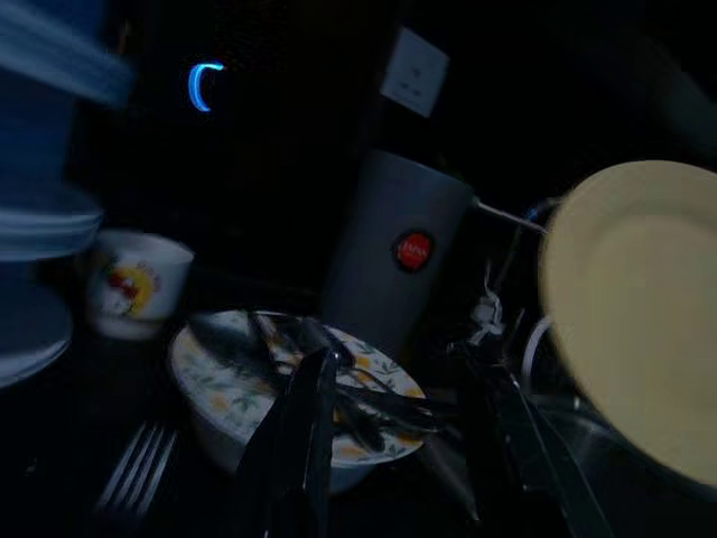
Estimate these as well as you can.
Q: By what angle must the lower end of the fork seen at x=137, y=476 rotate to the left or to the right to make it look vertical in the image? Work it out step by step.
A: Ends: lower x=111, y=533; upper x=159, y=425
Result: Turn it 24° right.
